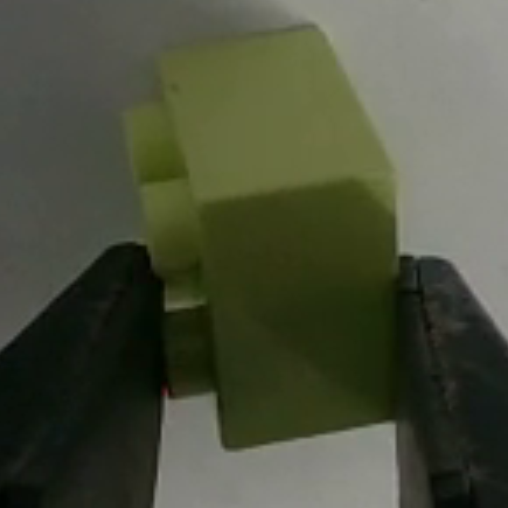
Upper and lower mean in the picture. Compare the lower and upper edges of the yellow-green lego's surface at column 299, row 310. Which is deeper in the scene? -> the lower edge
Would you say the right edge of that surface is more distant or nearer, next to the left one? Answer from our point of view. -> more distant
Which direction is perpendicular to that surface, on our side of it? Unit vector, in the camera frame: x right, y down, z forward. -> [0.16, 0.60, -0.79]
